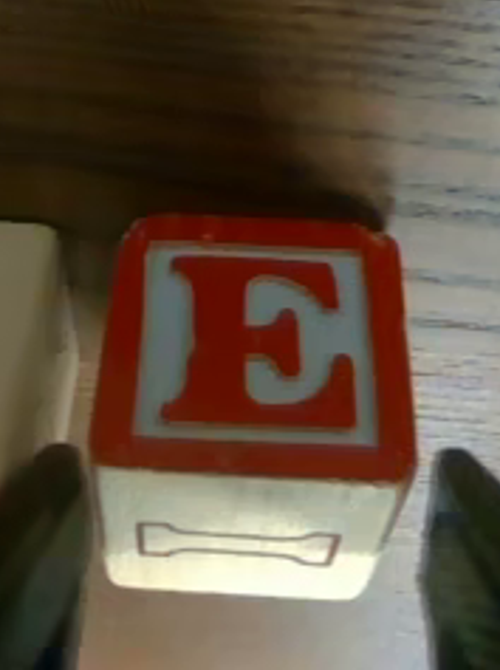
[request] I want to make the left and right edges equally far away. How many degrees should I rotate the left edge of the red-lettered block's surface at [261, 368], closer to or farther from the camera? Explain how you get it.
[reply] Normal (right, down, forward): x=0.06, y=-0.44, z=-0.90
Result: Turn it farther from the camera by 5 deg
